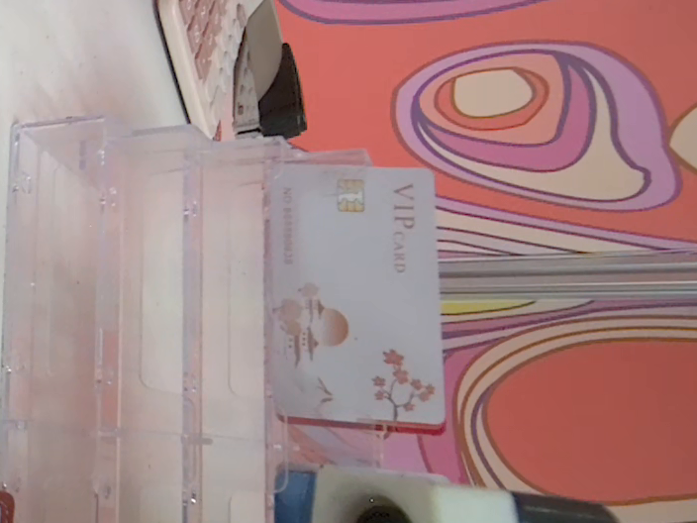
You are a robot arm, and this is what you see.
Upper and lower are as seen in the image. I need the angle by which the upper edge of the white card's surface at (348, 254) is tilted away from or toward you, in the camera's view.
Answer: 4° away
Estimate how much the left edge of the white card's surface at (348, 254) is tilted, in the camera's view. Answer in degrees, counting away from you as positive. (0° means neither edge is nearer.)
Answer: -34
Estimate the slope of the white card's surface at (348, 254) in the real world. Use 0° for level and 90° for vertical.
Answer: 54°
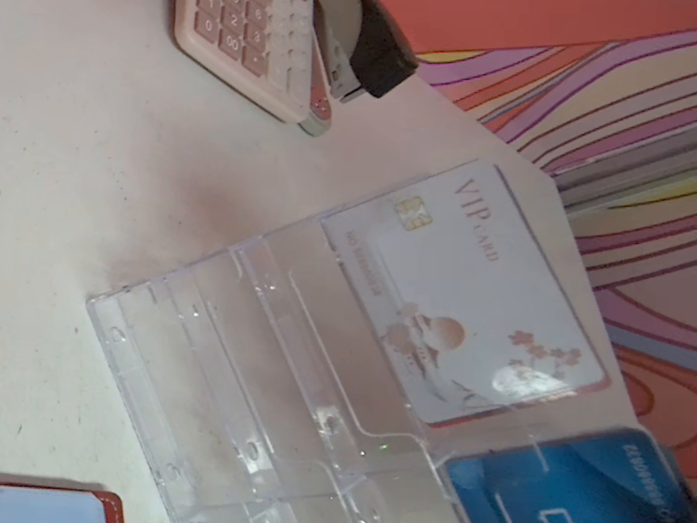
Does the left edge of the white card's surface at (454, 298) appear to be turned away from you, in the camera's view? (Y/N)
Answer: N
